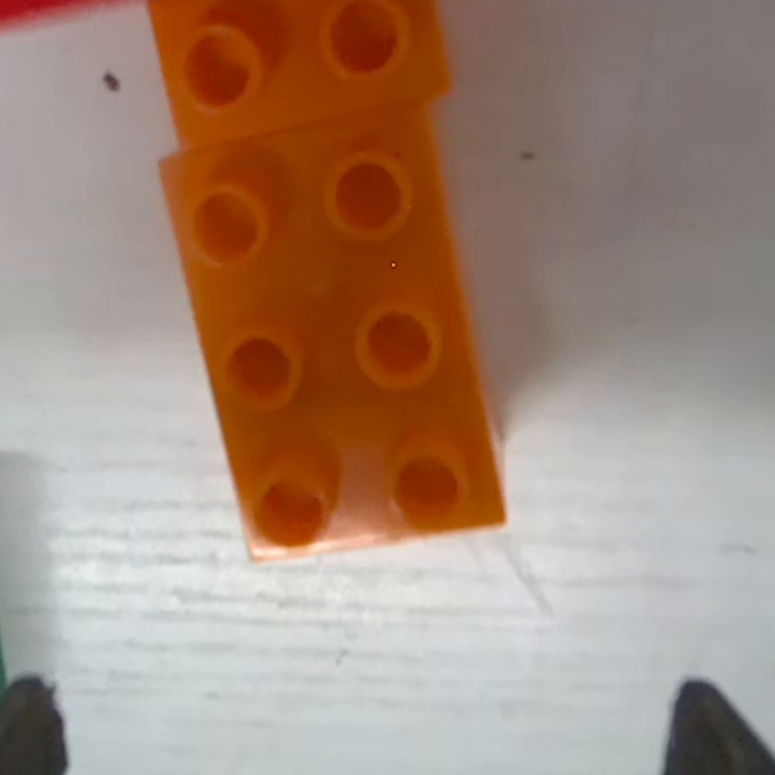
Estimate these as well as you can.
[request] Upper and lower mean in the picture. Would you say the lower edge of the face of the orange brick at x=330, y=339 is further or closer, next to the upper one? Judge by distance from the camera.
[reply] further
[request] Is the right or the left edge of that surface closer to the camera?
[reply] right
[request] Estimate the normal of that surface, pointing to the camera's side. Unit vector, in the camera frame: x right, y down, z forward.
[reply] [-0.10, 0.34, -0.93]
